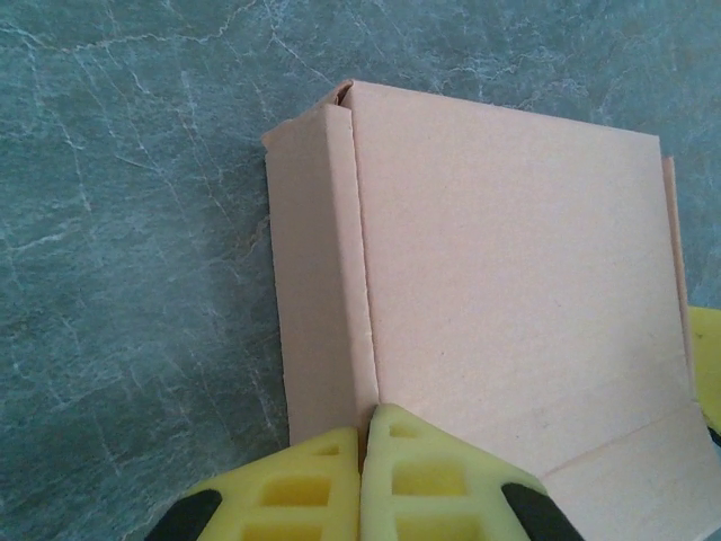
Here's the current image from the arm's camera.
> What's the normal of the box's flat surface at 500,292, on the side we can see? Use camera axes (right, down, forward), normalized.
[0.52, -0.07, -0.85]
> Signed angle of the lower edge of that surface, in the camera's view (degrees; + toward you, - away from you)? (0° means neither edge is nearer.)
3
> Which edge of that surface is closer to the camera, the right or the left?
the left edge
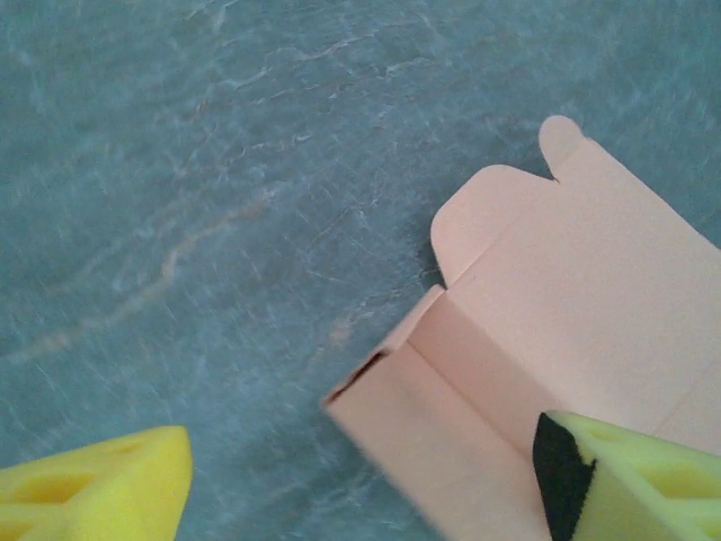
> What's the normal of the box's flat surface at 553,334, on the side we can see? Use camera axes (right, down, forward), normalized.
[0.05, -0.24, -0.97]
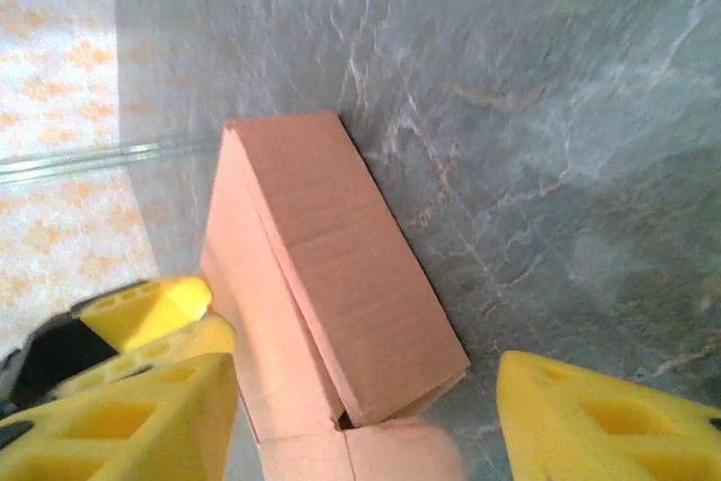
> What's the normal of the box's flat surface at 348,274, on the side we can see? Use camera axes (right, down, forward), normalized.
[0.30, -0.39, -0.87]
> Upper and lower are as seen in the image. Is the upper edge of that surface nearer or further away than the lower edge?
further away
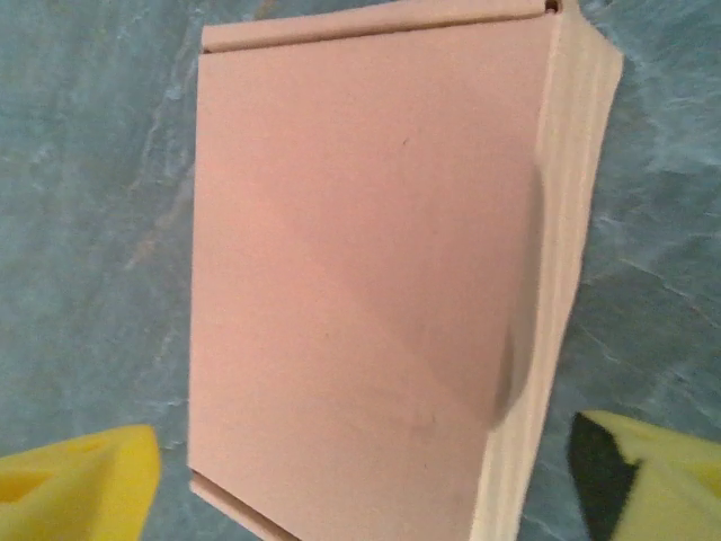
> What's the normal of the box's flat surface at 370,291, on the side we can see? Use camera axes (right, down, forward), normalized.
[-0.58, 0.09, -0.81]
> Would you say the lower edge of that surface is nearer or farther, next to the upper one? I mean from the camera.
farther
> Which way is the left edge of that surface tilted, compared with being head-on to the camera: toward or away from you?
away from me
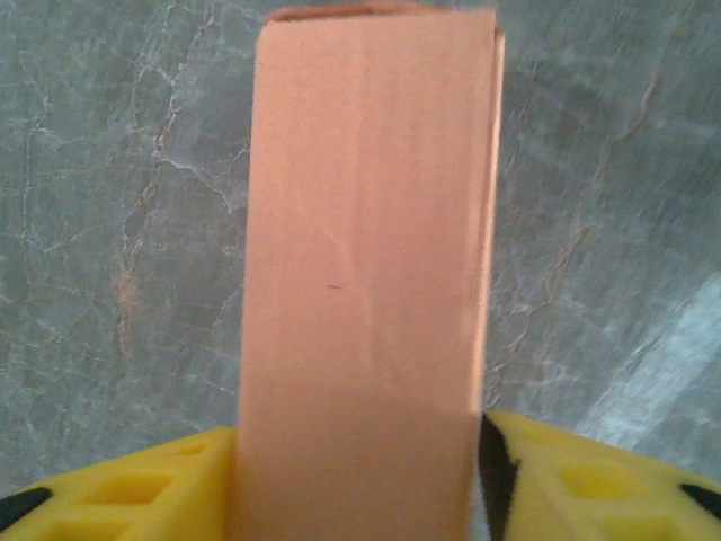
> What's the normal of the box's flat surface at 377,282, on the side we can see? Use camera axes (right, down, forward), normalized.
[-0.16, 0.03, -0.99]
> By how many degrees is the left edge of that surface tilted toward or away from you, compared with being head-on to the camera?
away from me by 7 deg
